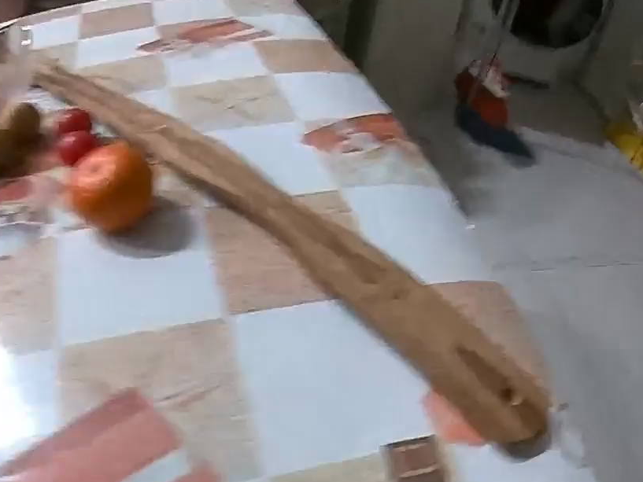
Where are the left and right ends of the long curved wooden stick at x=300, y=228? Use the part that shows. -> x=32, y=64 and x=538, y=437
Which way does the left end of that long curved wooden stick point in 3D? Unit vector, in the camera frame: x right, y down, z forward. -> x=-0.73, y=-0.56, z=0.40
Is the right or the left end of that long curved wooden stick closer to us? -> Right.
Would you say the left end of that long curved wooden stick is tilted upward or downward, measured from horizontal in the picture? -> Up.
